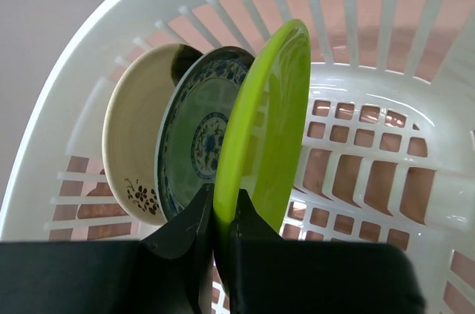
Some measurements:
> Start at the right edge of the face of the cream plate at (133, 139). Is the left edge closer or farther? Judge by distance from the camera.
Closer
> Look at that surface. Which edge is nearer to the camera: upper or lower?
Upper
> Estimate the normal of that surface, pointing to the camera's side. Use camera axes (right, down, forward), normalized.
x=0.94, y=0.15, z=-0.31
